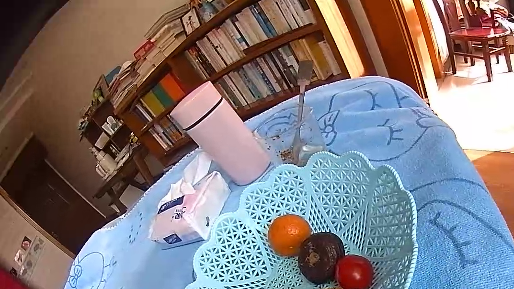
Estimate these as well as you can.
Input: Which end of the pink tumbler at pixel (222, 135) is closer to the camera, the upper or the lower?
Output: the upper end
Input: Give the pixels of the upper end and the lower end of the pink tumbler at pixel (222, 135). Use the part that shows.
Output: (187, 95) and (258, 177)
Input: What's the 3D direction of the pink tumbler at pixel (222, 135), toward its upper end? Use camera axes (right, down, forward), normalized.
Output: [-0.56, -0.72, -0.41]
